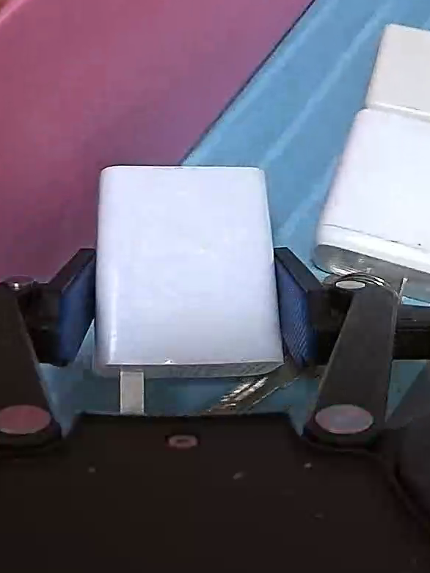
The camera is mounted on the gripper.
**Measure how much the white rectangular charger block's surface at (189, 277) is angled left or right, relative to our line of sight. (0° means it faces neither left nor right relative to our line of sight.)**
0 degrees

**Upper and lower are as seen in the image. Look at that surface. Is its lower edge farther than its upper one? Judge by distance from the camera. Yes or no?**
no

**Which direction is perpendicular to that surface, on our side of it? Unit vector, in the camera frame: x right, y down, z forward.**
[0.05, -0.33, -0.94]

